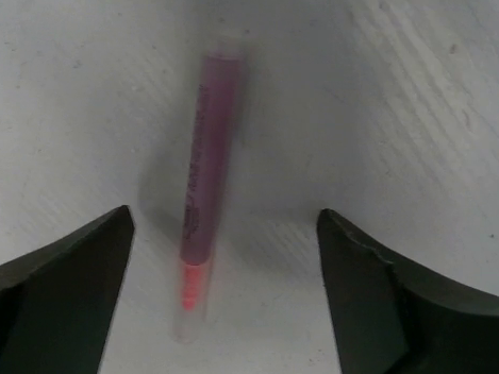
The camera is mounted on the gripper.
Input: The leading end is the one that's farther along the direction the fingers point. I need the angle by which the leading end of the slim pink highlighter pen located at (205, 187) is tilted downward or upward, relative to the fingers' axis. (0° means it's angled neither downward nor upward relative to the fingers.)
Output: 64 degrees up
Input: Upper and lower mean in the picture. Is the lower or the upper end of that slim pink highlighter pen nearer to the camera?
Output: upper
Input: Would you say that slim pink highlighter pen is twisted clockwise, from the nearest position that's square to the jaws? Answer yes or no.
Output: yes
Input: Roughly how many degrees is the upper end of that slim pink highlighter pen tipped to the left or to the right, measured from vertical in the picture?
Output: 7 degrees right
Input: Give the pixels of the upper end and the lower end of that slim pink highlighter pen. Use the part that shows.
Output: (223, 37) and (187, 340)
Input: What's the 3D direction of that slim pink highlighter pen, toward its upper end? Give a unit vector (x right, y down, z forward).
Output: [0.15, -0.88, -0.45]
